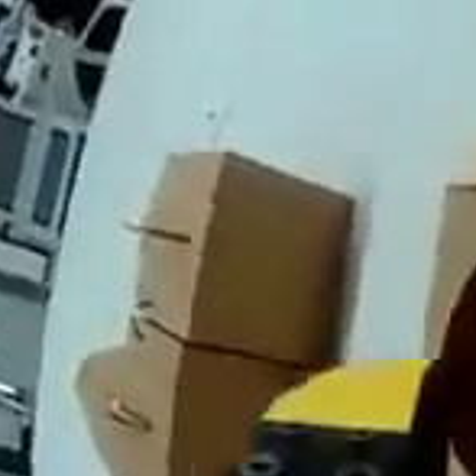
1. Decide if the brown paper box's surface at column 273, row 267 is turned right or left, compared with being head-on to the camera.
right
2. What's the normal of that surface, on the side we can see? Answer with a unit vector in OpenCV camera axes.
x=0.42, y=0.07, z=-0.90
